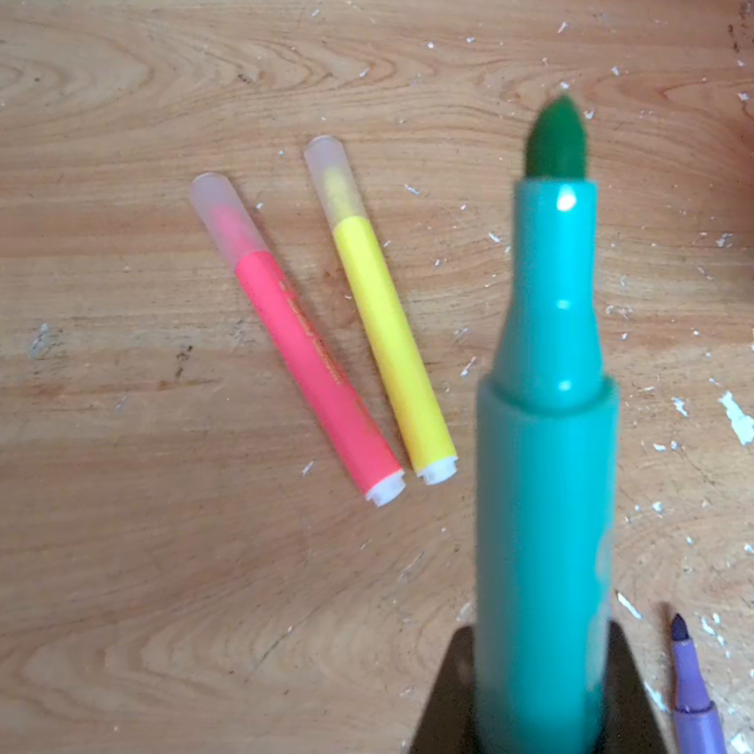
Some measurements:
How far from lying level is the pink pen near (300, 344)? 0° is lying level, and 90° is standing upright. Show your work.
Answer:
Ends: upper (200, 175); lower (392, 499)
Axis, lower to upper (right, down, forward): x=-0.53, y=-0.81, z=0.27
Up: x=-0.10, y=-0.24, z=-0.97
Result: 1 degree
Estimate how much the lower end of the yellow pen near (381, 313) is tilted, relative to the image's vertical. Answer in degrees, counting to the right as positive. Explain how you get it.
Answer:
Ends: lower (443, 481); upper (317, 137)
Result: 20
